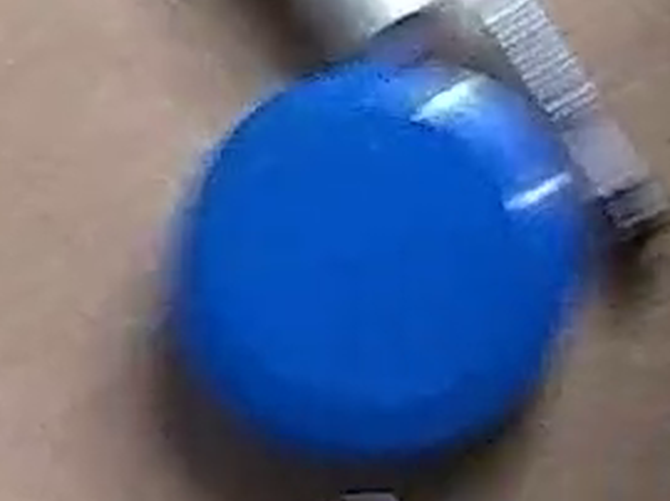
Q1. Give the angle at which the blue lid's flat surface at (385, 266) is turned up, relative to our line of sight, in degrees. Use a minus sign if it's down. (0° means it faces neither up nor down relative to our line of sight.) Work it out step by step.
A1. Normal (right, down, forward): x=-0.08, y=-0.28, z=-0.96
Result: 16

